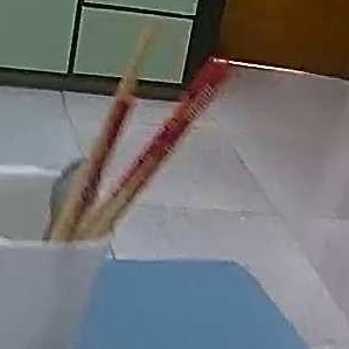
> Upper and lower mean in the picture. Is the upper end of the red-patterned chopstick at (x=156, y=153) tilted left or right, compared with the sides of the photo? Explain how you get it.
Ends: upper (x=226, y=60); lower (x=83, y=244)
Result: right
